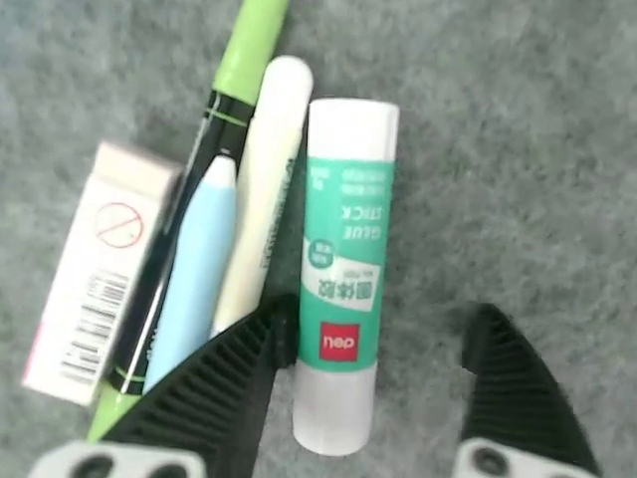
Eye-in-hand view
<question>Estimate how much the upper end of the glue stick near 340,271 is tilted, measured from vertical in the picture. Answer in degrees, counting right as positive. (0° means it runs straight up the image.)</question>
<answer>3</answer>
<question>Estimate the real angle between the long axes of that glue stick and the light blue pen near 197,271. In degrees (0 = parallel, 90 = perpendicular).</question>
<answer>14 degrees</answer>
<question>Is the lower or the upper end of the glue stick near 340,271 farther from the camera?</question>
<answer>Lower</answer>
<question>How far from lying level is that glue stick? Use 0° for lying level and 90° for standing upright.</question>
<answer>3 degrees</answer>
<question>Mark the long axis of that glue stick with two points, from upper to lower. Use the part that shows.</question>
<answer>350,98 and 330,455</answer>
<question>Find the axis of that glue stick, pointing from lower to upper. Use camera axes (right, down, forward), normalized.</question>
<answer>[0.04, -0.98, -0.19]</answer>
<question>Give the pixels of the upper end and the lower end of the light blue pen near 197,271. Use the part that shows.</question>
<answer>227,157 and 164,395</answer>
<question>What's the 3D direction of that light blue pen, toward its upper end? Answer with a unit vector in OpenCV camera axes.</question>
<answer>[0.29, -0.94, -0.16]</answer>
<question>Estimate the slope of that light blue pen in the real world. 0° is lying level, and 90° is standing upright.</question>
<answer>2 degrees</answer>
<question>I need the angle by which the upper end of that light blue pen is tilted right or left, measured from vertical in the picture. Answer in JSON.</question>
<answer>{"direction": "right", "degrees": 15}</answer>
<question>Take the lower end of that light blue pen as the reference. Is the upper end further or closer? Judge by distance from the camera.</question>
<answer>Closer</answer>
